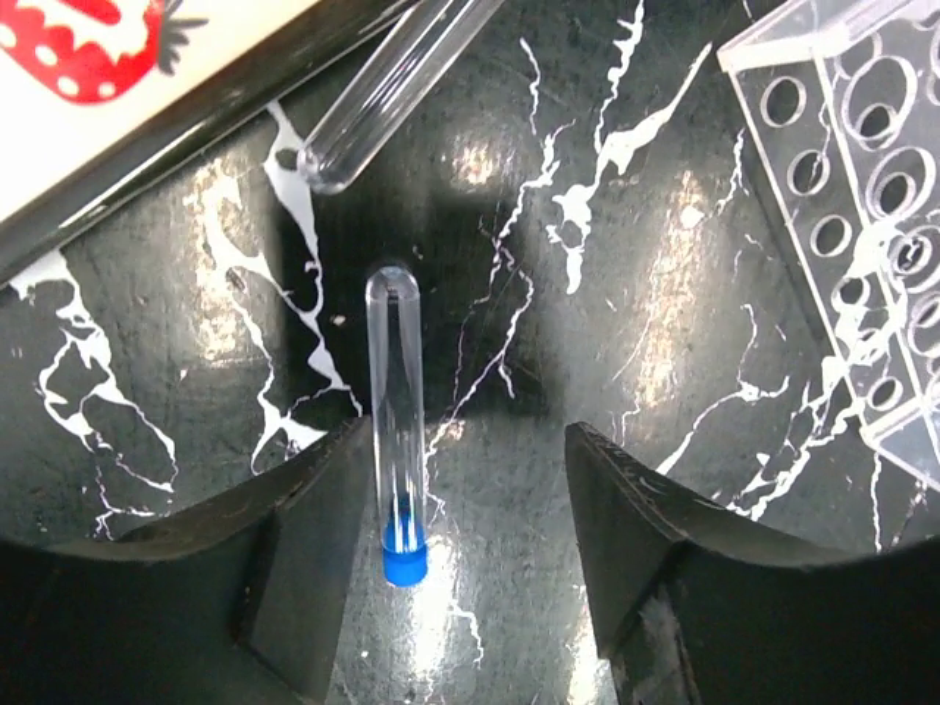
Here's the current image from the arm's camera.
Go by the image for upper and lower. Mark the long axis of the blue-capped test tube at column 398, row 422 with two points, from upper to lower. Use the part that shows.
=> column 391, row 266 and column 406, row 586
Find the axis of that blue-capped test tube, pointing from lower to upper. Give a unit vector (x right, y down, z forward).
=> (0.00, -0.94, -0.35)
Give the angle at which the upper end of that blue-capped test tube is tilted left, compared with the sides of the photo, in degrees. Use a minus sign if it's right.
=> 3
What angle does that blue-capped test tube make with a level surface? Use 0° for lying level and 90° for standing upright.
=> 1°
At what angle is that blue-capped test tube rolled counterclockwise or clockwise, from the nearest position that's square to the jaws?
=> 1° counterclockwise
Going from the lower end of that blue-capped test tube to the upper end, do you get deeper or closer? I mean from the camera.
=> Closer
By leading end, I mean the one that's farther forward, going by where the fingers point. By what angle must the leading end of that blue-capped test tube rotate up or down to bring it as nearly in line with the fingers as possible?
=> Turn it 61° down
